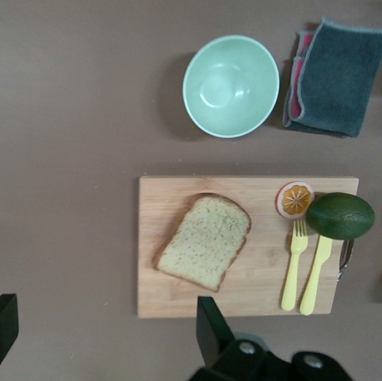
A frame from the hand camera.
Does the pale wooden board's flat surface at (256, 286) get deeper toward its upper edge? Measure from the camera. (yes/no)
No.
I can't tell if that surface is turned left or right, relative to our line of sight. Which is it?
Right.
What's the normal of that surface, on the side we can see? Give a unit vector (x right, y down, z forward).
x=0.21, y=0.26, z=-0.94
